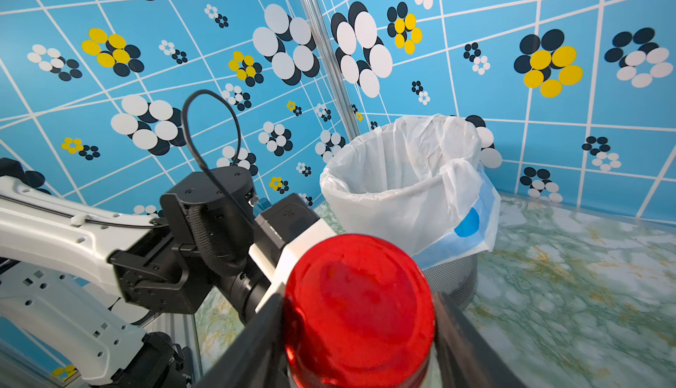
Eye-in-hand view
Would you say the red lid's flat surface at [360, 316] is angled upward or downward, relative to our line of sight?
Up.

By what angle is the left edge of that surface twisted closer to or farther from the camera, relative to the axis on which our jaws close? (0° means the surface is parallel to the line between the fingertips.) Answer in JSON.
{"direction": "none", "degrees": 0}

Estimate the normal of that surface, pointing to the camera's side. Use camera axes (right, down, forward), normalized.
(-0.05, -0.57, -0.82)

